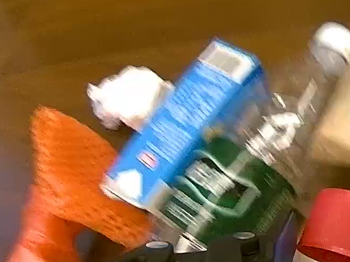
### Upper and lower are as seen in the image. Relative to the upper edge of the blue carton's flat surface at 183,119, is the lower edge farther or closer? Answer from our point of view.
Closer

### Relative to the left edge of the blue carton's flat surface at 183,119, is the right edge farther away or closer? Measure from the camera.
Closer

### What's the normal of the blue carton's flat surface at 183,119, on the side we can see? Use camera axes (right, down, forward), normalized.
x=-0.41, y=-0.45, z=-0.79

